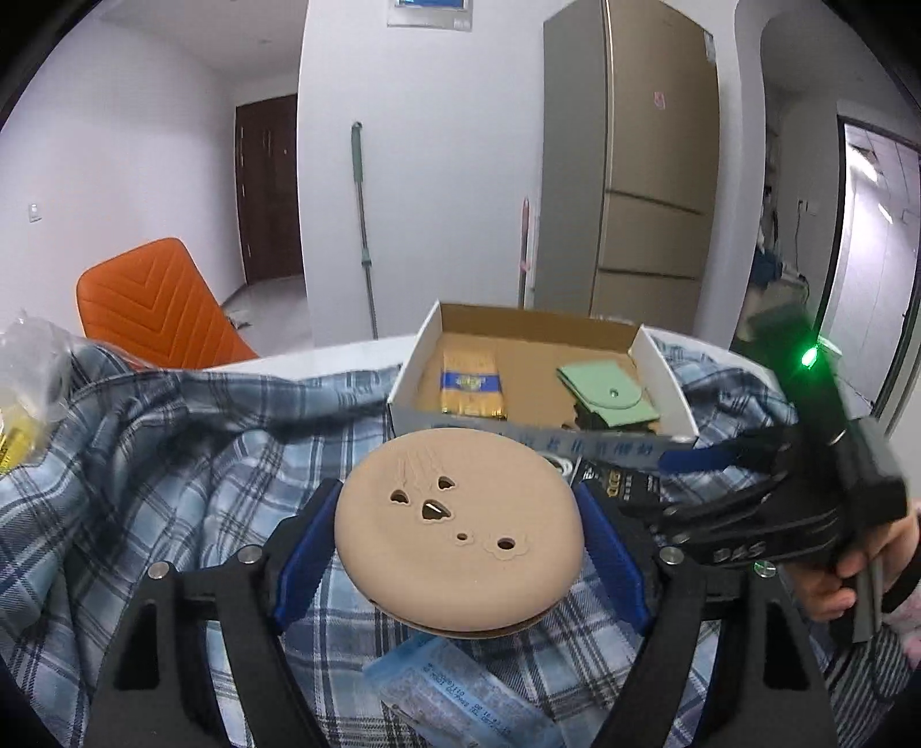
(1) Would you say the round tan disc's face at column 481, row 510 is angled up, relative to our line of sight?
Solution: Yes
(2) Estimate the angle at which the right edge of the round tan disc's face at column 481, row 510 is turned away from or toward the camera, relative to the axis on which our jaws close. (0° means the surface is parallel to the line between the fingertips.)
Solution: 3 degrees away
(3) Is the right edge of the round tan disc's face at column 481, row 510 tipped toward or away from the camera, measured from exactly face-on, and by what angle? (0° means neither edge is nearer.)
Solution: 8 degrees away
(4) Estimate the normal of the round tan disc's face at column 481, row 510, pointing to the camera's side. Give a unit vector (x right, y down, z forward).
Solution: x=0.07, y=-0.85, z=-0.52
